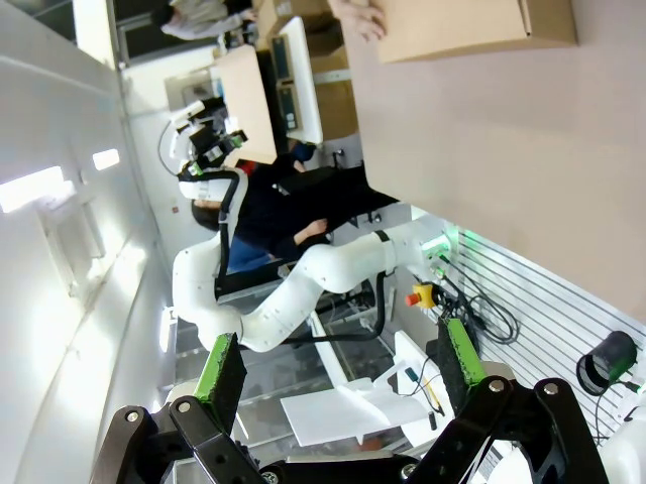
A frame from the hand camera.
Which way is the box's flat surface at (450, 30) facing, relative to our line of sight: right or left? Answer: Left.
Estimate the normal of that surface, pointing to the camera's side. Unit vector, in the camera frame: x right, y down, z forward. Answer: (-0.93, 0.27, -0.23)
